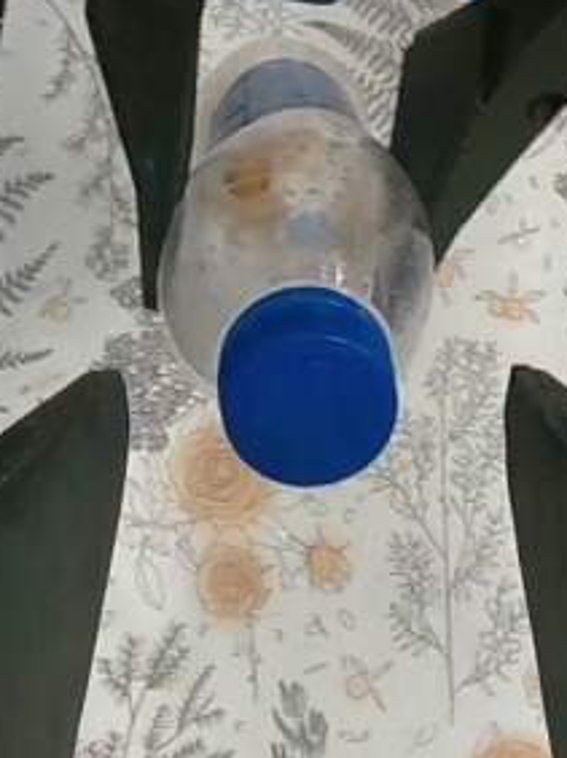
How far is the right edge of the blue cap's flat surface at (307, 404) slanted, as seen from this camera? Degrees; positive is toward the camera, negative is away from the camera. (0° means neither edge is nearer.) -4
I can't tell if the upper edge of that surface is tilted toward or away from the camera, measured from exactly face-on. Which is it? Toward the camera
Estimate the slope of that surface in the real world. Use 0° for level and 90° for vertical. 35°
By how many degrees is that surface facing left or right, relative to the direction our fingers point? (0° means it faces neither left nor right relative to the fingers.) 5° right
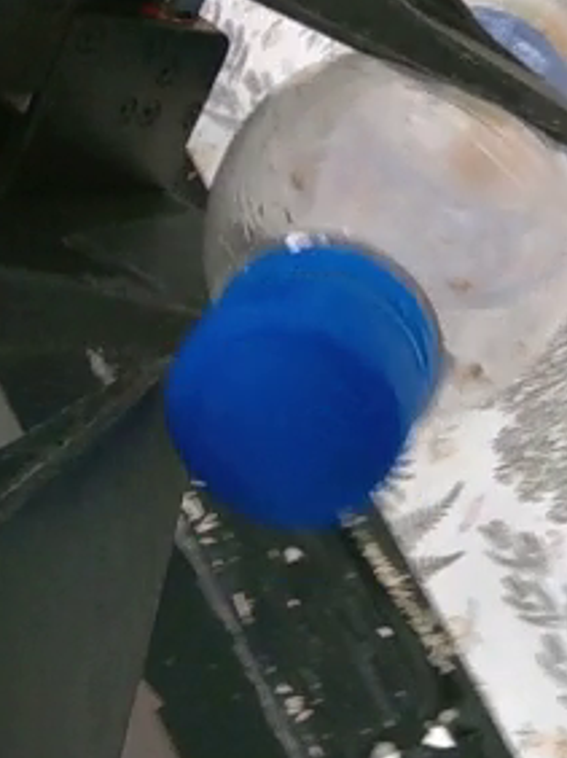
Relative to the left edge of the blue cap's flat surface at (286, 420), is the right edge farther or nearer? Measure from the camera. Nearer
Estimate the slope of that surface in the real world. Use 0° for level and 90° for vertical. 25°
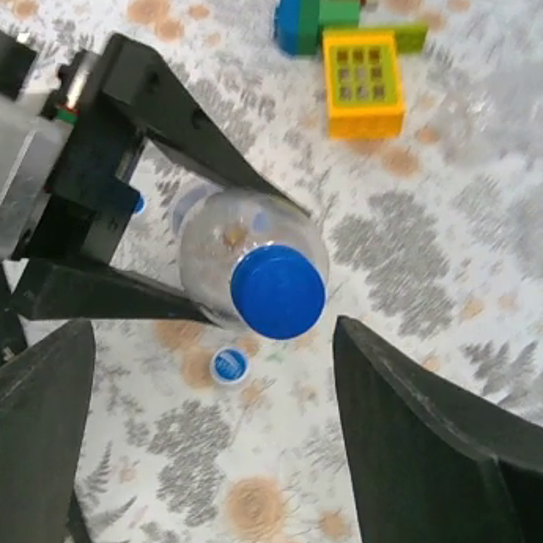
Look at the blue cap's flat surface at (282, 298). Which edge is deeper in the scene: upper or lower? The lower edge
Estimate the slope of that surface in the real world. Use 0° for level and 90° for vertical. 39°
